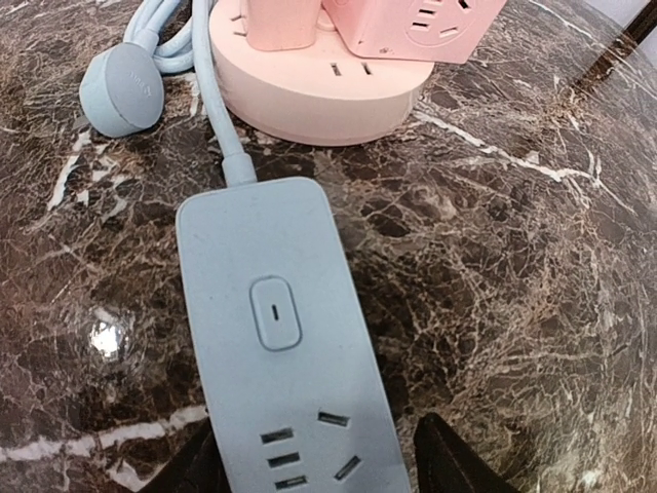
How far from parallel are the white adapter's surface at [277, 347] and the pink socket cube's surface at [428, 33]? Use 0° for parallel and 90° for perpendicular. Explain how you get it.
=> Normal (right, down, forward): (0.17, -0.34, -0.93)
Other normal: (0.29, 0.89, -0.34)
Result: 86 degrees.
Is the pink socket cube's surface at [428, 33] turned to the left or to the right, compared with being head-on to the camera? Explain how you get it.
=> Normal (right, down, forward): (0.29, 0.89, -0.34)
Result: To the right.
